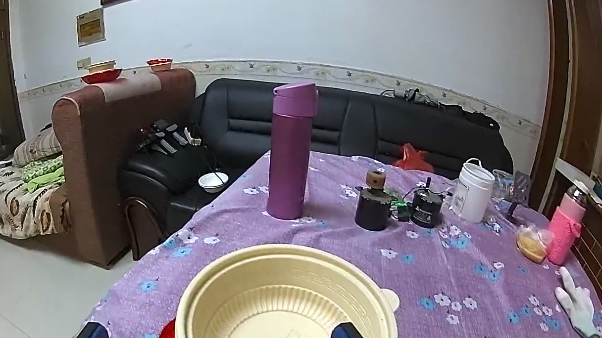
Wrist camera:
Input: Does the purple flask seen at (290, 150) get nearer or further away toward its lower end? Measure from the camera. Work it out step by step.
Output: Ends: lower (284, 219); upper (294, 81)
Axis, upper to lower (right, down, forward): x=-0.11, y=0.92, z=0.37
Result: further away
